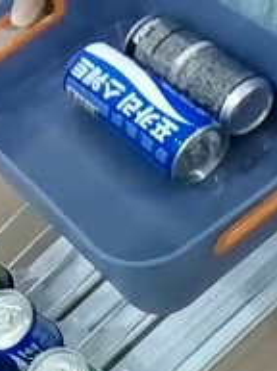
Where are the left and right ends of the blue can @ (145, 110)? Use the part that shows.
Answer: (73, 56) and (214, 167)
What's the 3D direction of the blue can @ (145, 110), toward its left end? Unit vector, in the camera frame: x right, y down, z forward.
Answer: [-0.65, -0.58, 0.49]
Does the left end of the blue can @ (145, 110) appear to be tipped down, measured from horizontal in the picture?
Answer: Nope.
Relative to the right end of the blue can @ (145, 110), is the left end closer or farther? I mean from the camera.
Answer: Farther.
